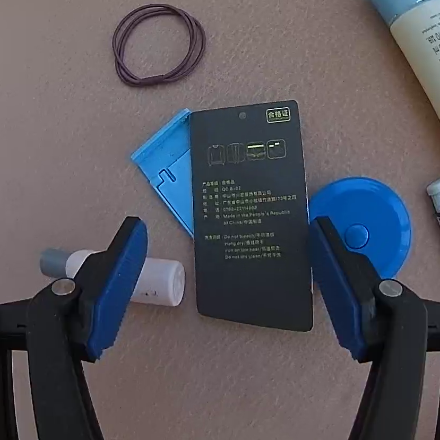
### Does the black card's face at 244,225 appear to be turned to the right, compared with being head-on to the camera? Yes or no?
No.

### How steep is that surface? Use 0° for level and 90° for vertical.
7 degrees.

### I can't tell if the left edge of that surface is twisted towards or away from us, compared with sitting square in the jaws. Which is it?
Away.

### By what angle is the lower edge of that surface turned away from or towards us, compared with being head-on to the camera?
Away by 4 degrees.

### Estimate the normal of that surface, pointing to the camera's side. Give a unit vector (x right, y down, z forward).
[-0.27, 0.05, -0.96]

